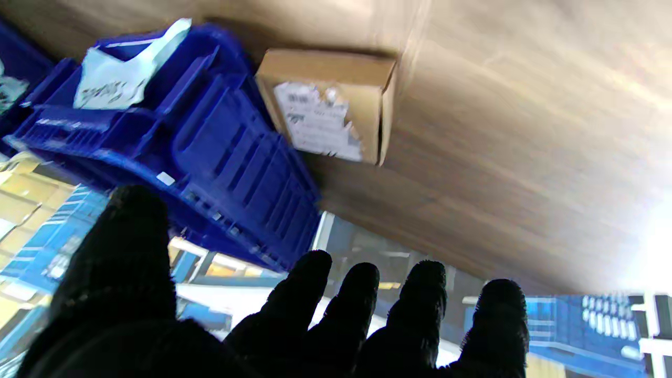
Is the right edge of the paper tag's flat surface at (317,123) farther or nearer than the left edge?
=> Nearer
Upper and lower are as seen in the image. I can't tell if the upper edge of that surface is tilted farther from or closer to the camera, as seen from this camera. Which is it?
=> Closer to the camera
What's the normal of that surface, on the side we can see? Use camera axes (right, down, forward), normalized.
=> [-0.31, 0.85, -0.42]
